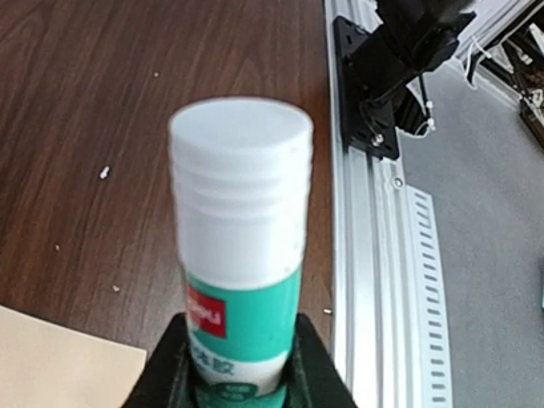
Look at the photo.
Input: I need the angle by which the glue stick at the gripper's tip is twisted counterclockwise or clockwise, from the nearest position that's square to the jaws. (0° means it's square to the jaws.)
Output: 0 deg
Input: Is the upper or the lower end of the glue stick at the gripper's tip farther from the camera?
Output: lower
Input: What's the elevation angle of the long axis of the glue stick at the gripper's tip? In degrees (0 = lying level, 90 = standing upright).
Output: 48 deg
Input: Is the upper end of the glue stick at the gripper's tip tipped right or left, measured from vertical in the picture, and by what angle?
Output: right by 1 deg
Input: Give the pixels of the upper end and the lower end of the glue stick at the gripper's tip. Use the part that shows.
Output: (x=249, y=98) and (x=242, y=406)
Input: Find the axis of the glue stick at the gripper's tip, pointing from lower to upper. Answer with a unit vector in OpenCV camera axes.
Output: x=0.04, y=-0.87, z=-0.49
